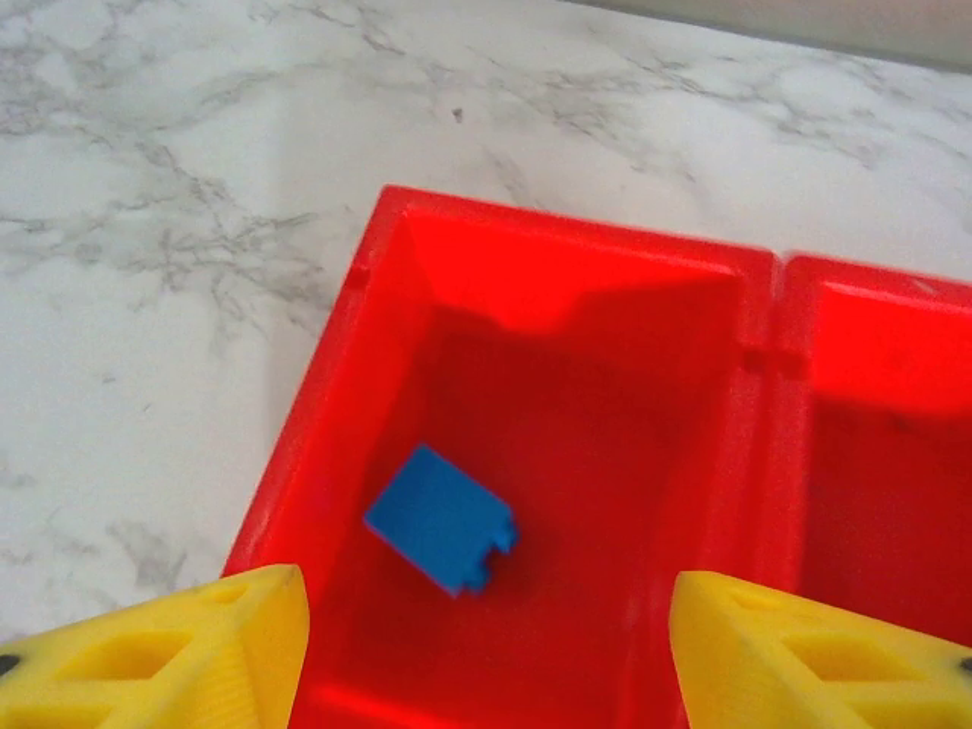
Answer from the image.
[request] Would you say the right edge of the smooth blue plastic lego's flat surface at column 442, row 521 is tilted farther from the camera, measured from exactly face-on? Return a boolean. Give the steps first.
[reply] Normal (right, down, forward): [-0.08, -0.39, -0.92]
Result: False
